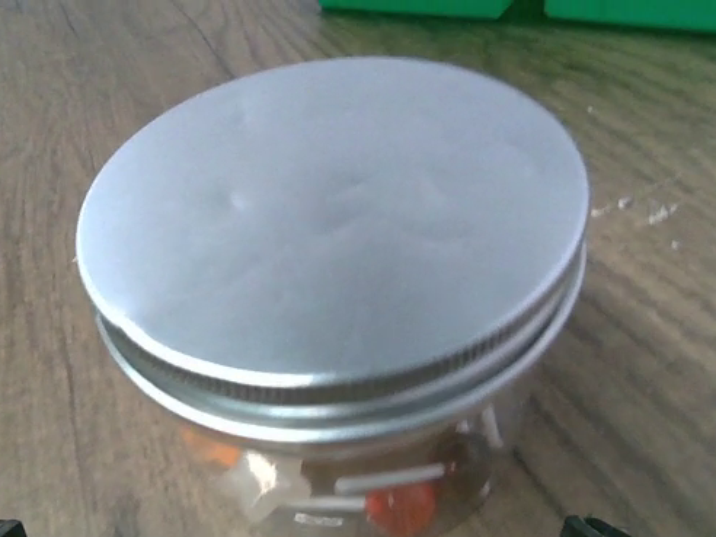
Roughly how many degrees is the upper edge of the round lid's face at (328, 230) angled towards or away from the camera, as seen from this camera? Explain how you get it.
Normal (right, down, forward): [-0.05, -0.70, -0.71]
Result: 49° away
